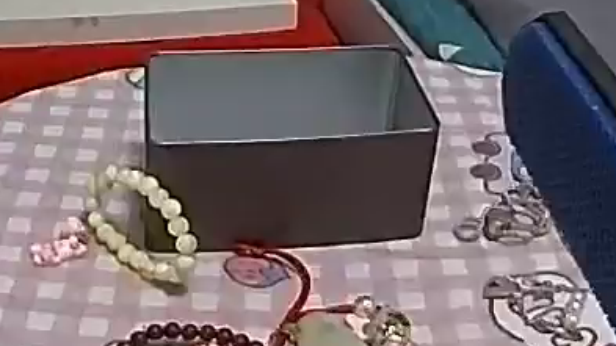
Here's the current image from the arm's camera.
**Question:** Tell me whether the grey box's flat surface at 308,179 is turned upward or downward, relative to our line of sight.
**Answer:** Down

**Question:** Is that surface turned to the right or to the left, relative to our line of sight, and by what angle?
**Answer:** 11 degrees right

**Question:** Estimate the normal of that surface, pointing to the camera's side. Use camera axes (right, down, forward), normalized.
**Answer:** x=0.16, y=0.56, z=-0.81

